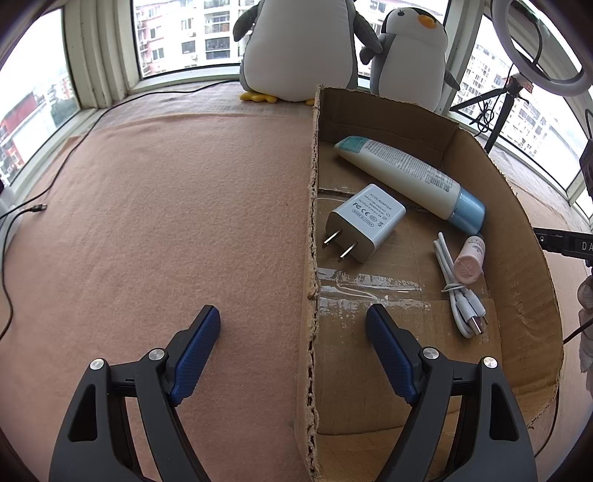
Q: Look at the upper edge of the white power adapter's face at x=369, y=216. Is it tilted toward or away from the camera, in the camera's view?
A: Away.
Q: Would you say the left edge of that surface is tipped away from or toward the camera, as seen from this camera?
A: Toward.
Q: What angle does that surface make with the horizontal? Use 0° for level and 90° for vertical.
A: 1 degree.
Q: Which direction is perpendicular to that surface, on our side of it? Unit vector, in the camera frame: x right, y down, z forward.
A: x=0.10, y=-0.56, z=-0.82
